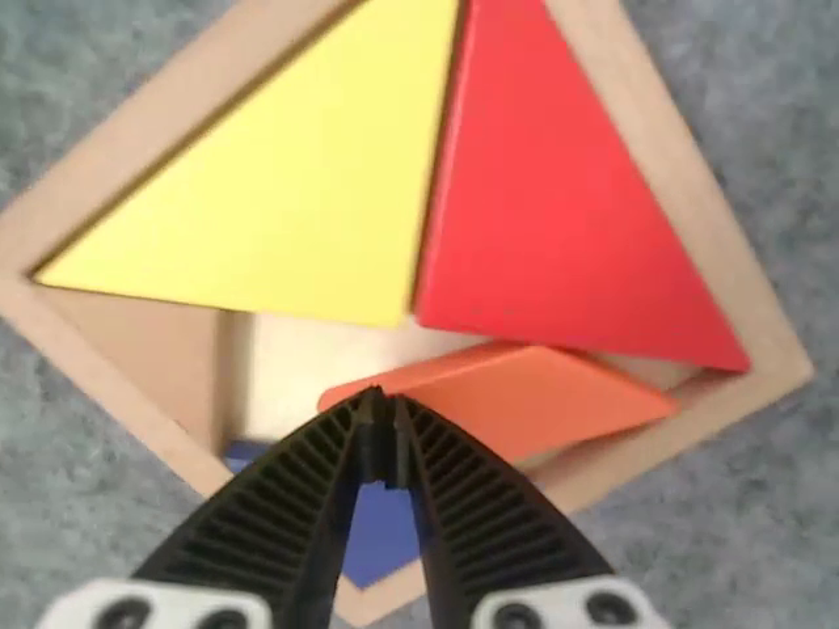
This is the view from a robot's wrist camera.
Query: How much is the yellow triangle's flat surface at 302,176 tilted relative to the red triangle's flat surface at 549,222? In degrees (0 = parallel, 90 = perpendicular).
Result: 1 degree
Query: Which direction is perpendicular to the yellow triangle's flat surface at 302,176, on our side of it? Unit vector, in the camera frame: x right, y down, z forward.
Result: [0.01, 0.35, -0.94]
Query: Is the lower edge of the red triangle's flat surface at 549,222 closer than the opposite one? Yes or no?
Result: No
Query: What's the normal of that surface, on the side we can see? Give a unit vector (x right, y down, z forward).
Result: [0.00, 0.36, -0.93]
